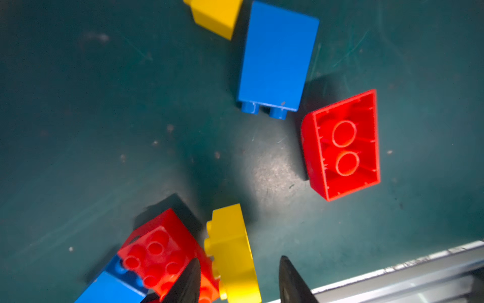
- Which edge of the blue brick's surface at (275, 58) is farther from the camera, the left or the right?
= Right
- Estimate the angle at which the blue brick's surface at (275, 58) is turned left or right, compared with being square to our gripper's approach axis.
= Right by 5°
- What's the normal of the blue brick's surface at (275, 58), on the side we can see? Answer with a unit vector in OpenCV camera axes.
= x=0.12, y=0.27, z=-0.96
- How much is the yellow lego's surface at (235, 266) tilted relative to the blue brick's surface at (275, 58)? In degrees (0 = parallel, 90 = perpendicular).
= 2°
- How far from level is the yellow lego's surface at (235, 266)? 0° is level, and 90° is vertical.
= 1°
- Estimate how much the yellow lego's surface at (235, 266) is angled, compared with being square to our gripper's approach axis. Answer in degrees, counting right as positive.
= 5
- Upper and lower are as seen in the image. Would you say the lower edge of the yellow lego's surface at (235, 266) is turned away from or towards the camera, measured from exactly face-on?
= Away
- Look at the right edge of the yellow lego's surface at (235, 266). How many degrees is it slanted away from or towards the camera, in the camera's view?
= Away by 6°
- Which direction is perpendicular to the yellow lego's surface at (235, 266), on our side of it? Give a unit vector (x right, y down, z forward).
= x=0.11, y=0.24, z=-0.96
